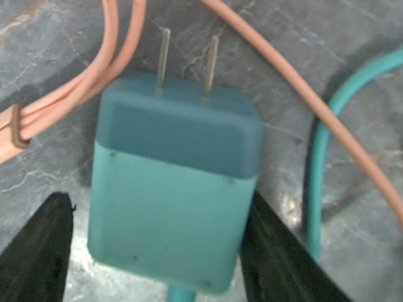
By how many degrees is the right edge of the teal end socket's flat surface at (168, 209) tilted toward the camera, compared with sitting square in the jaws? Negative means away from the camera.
9
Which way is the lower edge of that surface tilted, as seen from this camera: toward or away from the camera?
Away from the camera.
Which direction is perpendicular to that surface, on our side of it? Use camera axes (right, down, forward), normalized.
x=0.01, y=0.41, z=-0.91
